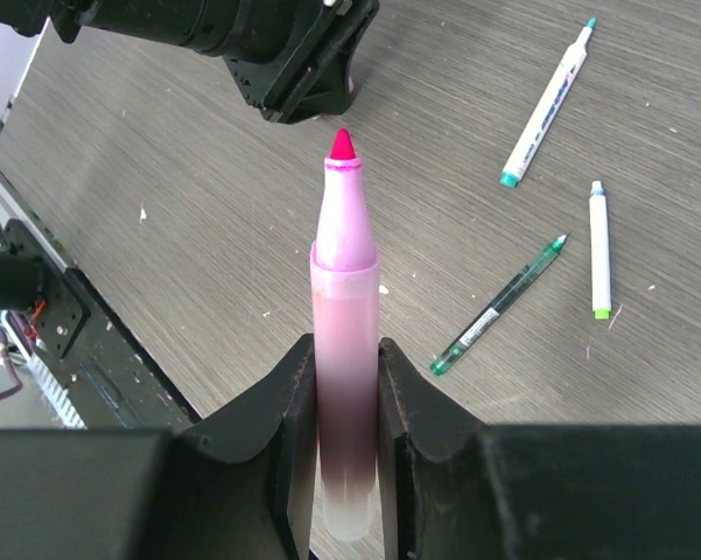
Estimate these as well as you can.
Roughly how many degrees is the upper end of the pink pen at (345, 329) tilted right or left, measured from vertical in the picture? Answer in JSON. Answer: {"direction": "left", "degrees": 1}
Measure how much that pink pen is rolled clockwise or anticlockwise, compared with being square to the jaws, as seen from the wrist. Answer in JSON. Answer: {"direction": "none", "degrees": 0}
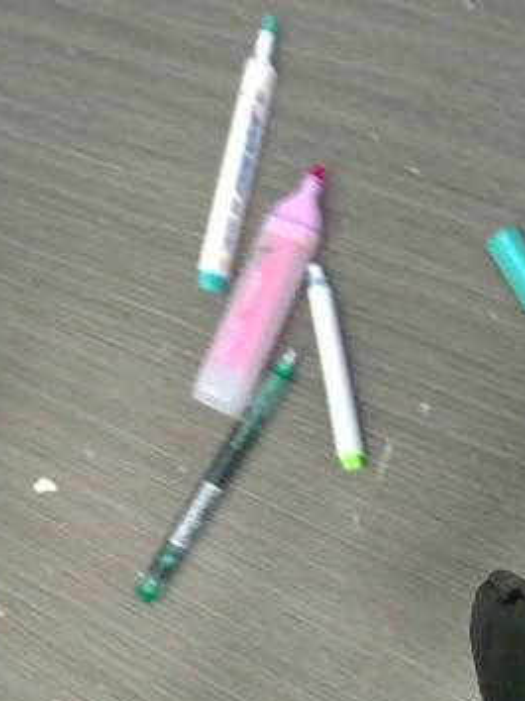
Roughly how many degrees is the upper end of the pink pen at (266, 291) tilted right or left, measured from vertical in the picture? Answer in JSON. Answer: {"direction": "right", "degrees": 24}
